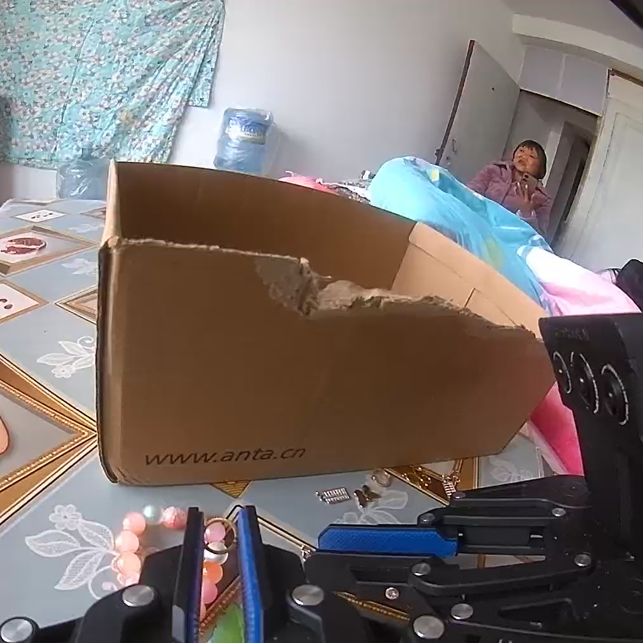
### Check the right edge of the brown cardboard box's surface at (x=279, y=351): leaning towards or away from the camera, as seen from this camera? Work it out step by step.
Normal (right, down, forward): [0.39, 0.54, -0.75]
Result: Away

